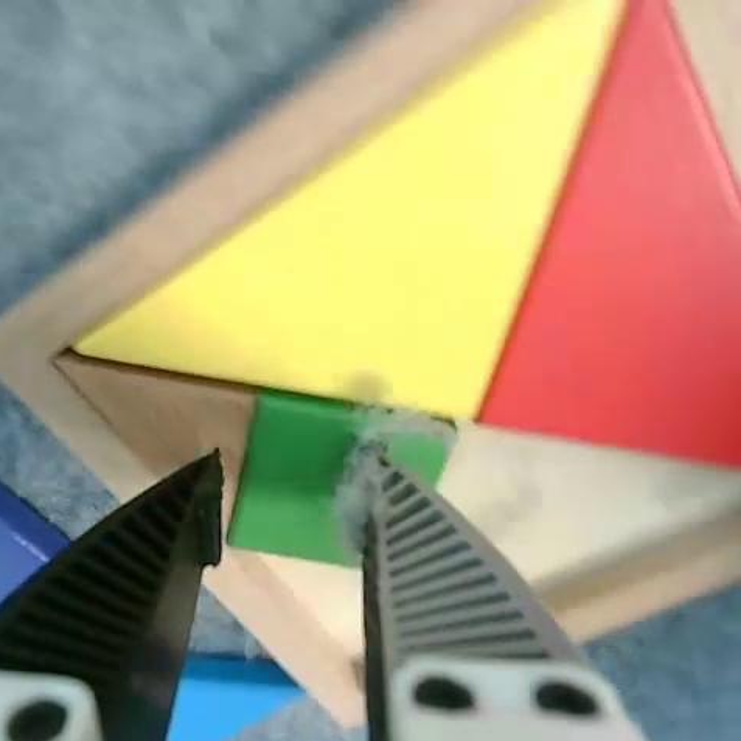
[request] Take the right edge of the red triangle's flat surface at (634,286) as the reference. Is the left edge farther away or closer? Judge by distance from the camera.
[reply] Closer.
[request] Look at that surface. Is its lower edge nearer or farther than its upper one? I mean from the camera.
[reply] Farther.
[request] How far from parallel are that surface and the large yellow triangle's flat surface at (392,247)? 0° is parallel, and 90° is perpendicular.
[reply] 0°.
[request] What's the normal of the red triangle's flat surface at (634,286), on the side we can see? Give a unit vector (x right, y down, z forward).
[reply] x=0.11, y=0.48, z=-0.87
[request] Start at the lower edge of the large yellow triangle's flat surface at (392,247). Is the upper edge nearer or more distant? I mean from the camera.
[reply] Nearer.
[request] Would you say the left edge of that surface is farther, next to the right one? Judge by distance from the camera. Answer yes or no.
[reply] No.
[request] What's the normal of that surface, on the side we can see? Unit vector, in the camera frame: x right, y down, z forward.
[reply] x=0.11, y=0.48, z=-0.87
